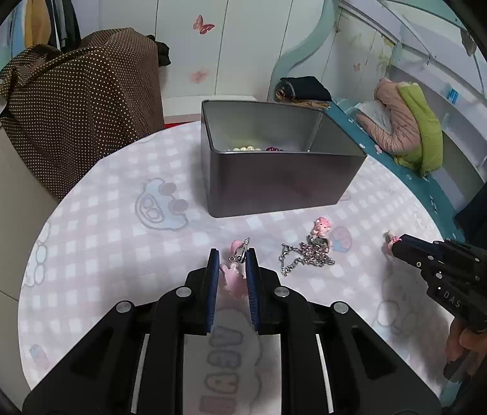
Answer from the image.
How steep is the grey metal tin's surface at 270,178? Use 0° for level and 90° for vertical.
90 degrees
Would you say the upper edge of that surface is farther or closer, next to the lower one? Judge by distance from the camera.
Closer
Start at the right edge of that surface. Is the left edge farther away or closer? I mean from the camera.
Closer
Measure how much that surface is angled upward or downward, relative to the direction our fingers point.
37 degrees down
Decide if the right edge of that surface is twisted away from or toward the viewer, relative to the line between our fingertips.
Away
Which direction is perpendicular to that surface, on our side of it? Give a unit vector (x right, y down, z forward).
[0.22, 0.78, -0.58]
